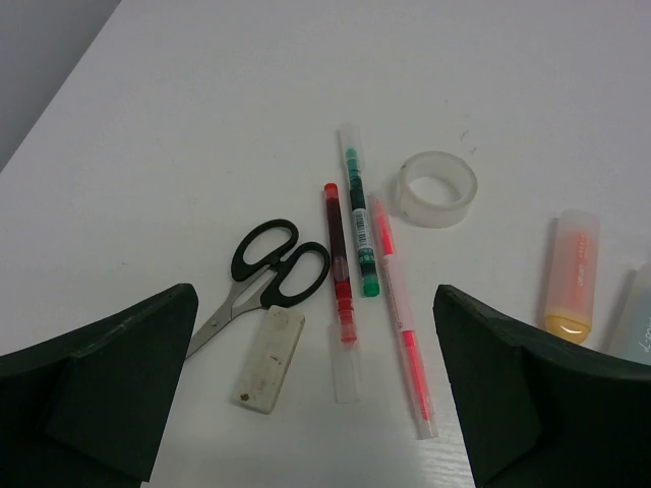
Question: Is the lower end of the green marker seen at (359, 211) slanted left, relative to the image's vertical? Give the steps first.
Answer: Ends: lower (371, 296); upper (347, 123)
Result: no

